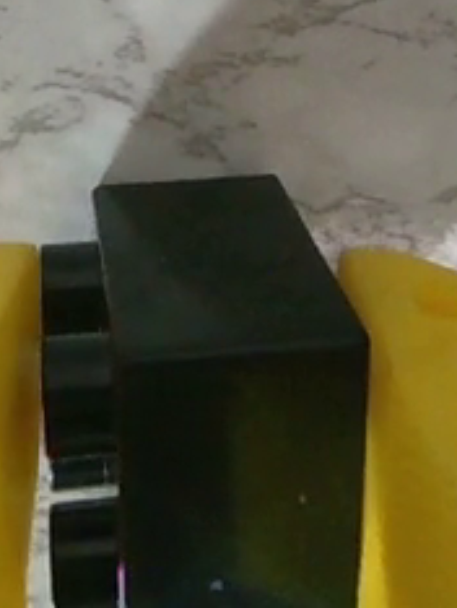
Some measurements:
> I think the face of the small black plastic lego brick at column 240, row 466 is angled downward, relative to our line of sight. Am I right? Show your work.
Normal (right, down, forward): [0.13, 0.51, -0.85]
Result: Yep
